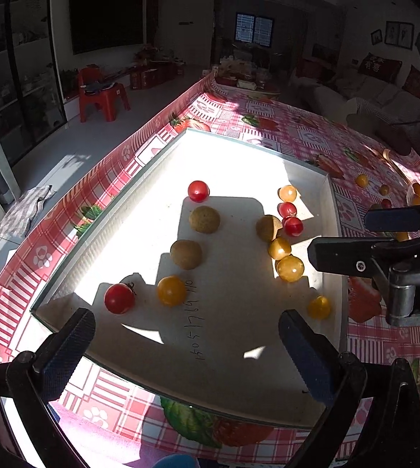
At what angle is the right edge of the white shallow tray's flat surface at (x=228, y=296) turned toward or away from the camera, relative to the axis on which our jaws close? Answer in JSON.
{"direction": "away", "degrees": 3}

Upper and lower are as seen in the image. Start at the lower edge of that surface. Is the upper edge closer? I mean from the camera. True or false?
False

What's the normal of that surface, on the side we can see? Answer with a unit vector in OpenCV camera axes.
x=0.15, y=-0.63, z=-0.76

